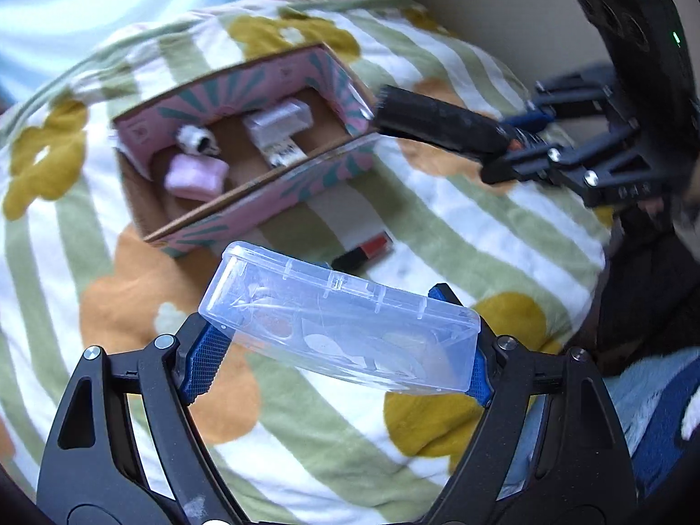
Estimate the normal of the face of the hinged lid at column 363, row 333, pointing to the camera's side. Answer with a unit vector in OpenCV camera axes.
[0.01, -0.18, -0.98]
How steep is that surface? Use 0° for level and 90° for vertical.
11°
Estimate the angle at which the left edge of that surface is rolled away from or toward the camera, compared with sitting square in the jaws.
3° away
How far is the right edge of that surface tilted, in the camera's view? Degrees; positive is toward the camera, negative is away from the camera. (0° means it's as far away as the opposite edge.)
-3
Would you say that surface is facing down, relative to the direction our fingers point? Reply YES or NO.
NO
